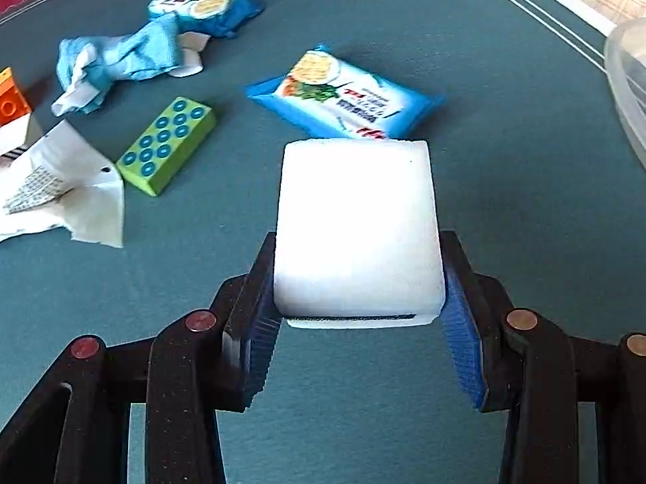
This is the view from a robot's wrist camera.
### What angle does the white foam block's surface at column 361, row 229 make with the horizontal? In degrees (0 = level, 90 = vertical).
6°

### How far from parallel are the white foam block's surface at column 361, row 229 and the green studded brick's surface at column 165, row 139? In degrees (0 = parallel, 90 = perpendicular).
7°

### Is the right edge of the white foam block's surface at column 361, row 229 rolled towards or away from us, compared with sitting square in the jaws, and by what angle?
away from us by 2°

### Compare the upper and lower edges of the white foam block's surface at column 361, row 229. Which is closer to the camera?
the lower edge

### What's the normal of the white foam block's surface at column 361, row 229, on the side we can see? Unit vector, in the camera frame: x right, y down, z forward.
(-0.03, -0.36, -0.93)

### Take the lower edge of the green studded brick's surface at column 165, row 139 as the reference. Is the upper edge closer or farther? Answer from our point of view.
farther

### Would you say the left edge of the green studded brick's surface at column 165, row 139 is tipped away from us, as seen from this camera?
yes

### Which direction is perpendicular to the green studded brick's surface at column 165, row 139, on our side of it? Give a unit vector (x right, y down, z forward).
(-0.09, -0.45, -0.89)

